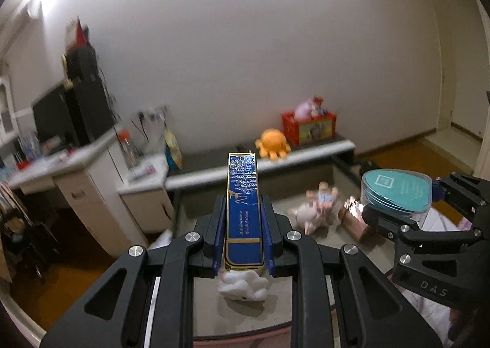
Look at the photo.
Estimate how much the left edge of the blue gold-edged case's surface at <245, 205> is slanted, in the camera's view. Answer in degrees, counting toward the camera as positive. 3
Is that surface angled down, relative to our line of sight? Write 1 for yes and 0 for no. 0
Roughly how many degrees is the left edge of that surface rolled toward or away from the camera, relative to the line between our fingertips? Toward the camera by 1 deg.
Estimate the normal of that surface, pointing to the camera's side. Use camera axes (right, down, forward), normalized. (0.04, -0.66, -0.75)
